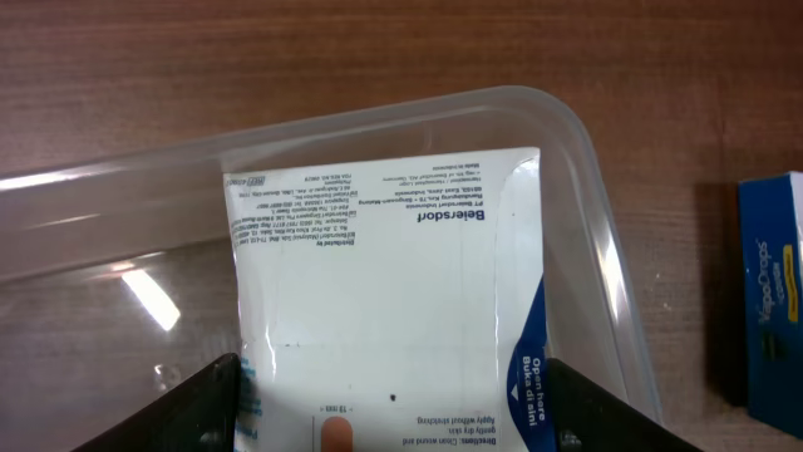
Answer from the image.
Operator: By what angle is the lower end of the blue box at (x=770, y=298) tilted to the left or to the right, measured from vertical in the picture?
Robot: 0 degrees.
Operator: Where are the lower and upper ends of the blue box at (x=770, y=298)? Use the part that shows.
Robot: (x=771, y=430) and (x=771, y=174)
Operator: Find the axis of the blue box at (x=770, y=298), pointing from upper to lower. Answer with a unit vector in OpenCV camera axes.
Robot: [-0.02, 1.00, -0.01]
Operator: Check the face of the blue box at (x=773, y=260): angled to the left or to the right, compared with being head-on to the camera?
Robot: To the left.
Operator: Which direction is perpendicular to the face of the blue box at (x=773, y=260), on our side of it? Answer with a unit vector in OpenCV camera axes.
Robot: [-1.00, 0.00, -0.06]
